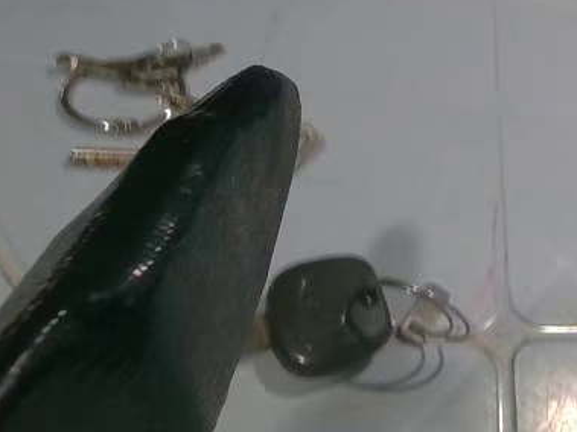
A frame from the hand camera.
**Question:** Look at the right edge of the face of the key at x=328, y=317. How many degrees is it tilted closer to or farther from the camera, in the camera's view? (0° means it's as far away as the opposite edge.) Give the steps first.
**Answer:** Normal (right, down, forward): [0.06, -0.51, -0.86]
Result: farther by 6°

